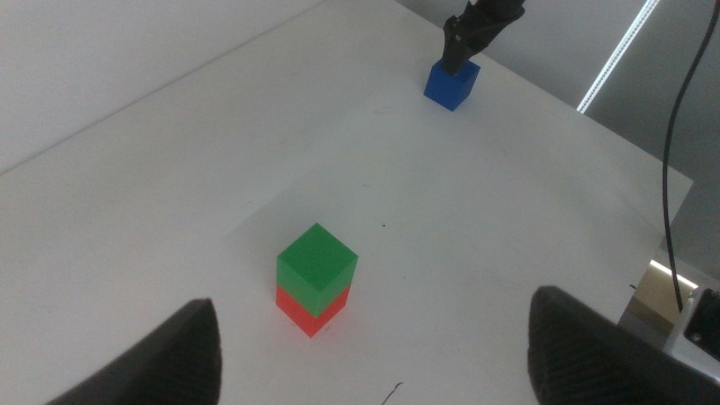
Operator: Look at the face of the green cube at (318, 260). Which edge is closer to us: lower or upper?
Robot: the lower edge
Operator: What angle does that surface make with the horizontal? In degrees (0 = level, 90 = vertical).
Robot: 9°
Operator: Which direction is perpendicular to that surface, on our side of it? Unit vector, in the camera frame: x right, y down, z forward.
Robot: (0.14, -0.51, -0.85)
